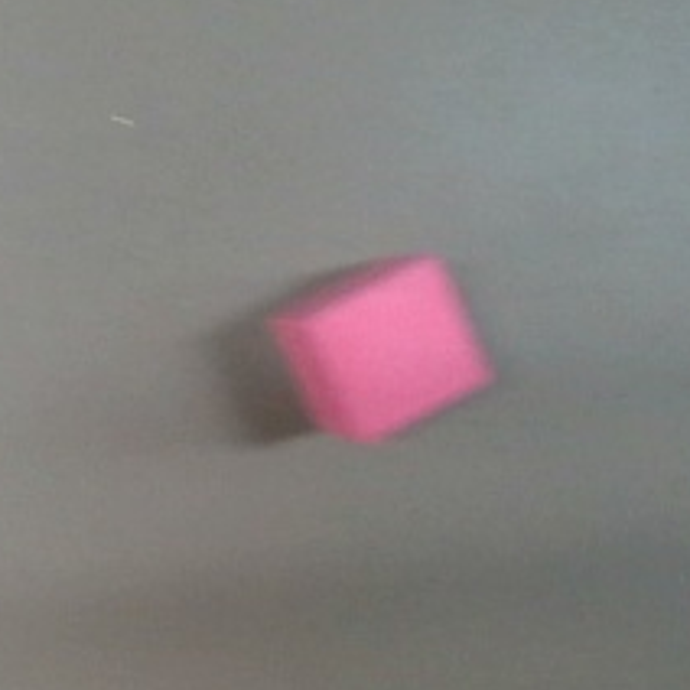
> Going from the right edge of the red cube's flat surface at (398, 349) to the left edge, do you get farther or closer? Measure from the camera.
Closer
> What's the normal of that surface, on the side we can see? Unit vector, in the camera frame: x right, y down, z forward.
x=0.28, y=0.04, z=-0.96
